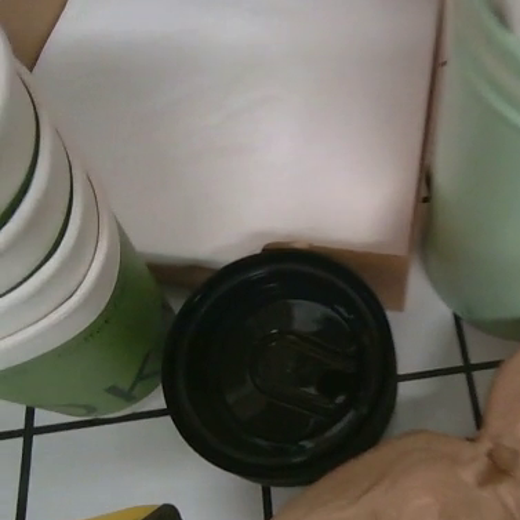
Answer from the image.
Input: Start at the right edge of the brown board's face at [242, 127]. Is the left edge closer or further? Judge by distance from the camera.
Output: Further
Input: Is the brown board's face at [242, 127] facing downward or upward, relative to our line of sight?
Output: Up
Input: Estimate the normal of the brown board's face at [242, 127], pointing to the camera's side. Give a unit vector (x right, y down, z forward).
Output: [-0.18, -0.47, -0.86]
